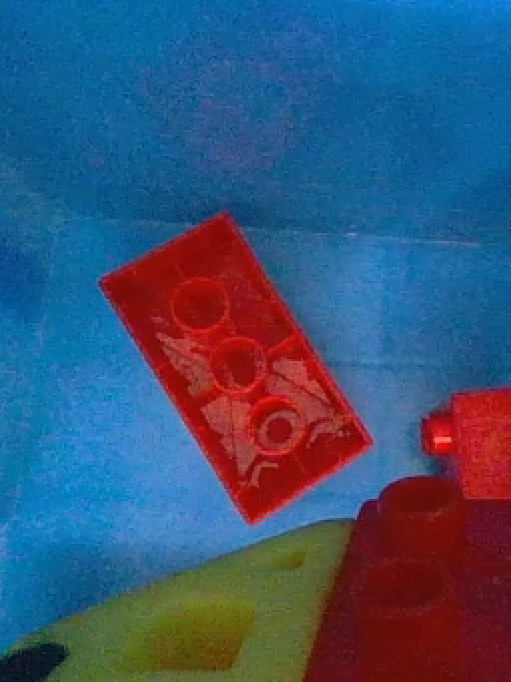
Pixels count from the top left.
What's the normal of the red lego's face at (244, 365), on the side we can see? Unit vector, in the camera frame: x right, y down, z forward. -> x=-0.14, y=-0.09, z=-0.99
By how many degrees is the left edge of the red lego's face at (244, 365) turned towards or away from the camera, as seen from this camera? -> 9 degrees away
